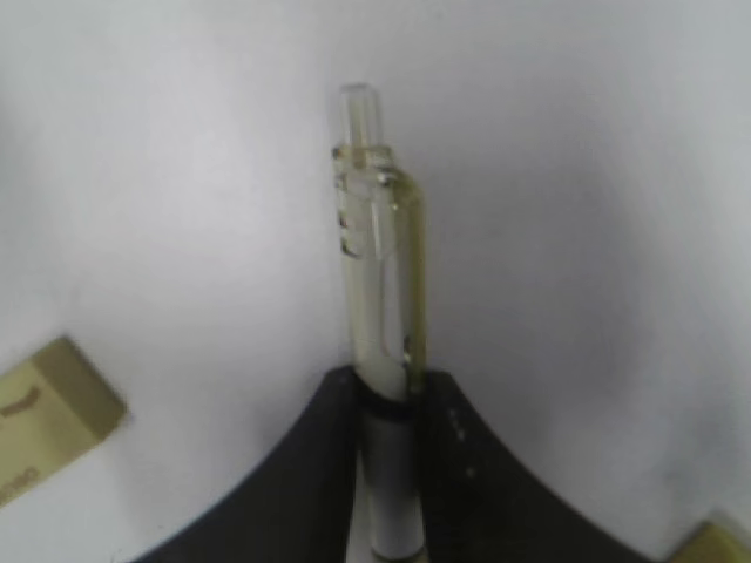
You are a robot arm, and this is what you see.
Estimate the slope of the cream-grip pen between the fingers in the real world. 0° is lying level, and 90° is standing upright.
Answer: 1°
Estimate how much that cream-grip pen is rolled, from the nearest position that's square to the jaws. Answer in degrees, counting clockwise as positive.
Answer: -5
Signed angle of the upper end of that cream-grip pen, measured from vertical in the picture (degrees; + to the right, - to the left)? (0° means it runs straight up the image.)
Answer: -4
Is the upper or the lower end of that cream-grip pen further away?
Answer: the lower end
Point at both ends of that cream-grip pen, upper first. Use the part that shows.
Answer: (366,83) and (400,559)
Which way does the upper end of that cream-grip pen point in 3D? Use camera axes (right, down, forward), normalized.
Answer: (-0.07, -0.96, -0.28)
